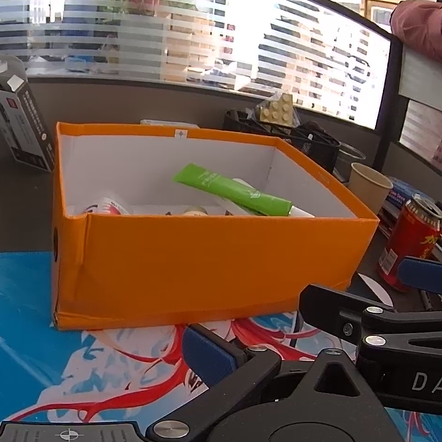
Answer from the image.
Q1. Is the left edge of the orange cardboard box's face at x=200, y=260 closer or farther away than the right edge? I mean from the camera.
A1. closer

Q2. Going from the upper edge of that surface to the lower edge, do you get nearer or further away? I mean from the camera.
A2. further away

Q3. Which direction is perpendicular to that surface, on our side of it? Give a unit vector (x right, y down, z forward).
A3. (0.39, 0.51, -0.77)

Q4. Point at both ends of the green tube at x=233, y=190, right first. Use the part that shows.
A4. x=289, y=214 and x=176, y=169

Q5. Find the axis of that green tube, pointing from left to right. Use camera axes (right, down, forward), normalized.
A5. (0.84, 0.37, -0.39)

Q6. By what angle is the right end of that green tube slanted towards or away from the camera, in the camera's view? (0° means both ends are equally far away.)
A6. 24° towards

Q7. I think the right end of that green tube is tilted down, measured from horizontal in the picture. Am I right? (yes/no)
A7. yes

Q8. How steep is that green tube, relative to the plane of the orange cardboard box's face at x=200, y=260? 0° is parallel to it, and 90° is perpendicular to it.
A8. 55°

